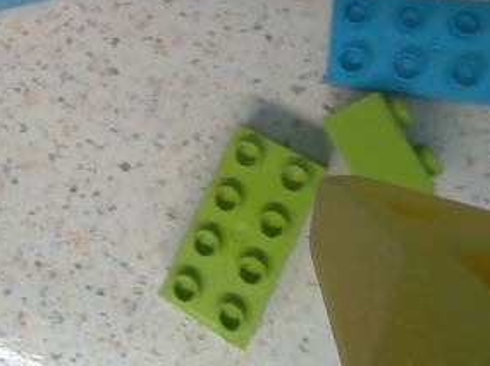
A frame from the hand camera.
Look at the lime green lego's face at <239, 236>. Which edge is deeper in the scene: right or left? left
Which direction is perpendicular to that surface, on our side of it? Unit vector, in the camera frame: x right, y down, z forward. x=-0.15, y=0.07, z=-0.99
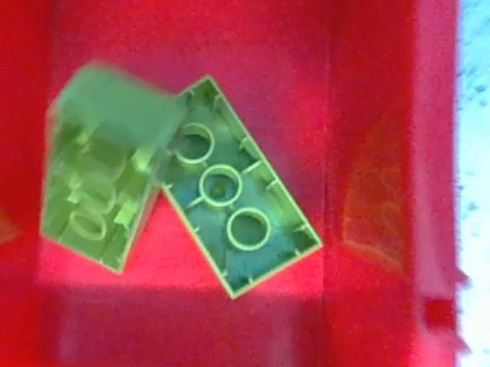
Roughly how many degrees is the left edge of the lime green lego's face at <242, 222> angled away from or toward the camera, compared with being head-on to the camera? toward by 6 degrees
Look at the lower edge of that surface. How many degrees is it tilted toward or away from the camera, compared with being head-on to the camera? toward by 5 degrees
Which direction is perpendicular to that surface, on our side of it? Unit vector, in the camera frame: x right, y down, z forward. x=0.10, y=-0.16, z=-0.98
